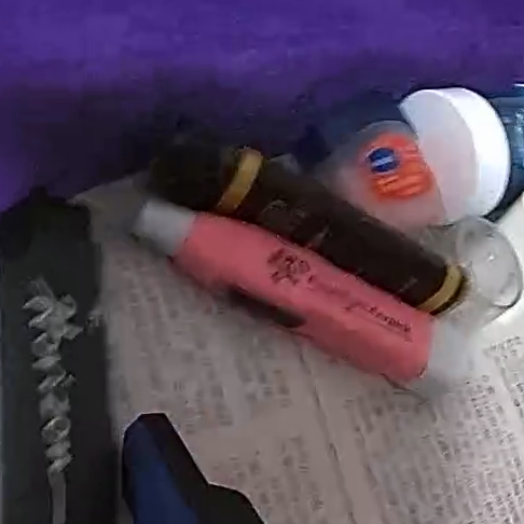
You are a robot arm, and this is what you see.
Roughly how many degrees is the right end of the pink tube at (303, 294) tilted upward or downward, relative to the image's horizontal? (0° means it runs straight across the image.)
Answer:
27° downward
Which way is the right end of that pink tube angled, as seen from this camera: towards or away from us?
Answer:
away from us
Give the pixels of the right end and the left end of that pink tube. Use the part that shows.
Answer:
(462, 378) and (139, 214)
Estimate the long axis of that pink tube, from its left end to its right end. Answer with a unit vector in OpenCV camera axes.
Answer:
x=0.88, y=0.42, z=0.21
